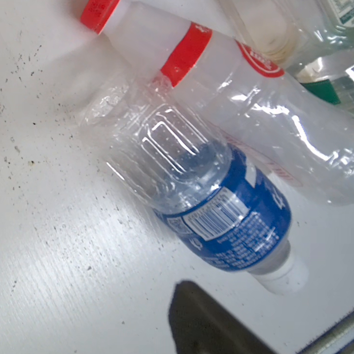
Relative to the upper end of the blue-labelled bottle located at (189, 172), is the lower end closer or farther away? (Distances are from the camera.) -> Farther away.
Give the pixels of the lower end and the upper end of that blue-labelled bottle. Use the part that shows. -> (301, 288) and (107, 87)
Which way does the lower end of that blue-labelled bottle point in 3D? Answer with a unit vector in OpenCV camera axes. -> x=0.61, y=0.65, z=0.45
